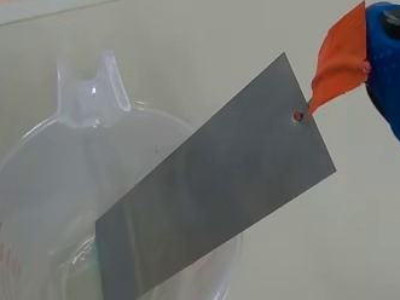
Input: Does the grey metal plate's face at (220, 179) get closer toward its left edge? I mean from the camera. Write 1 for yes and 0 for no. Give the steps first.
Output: Normal (right, down, forward): [-0.75, 0.01, -0.66]
Result: 0
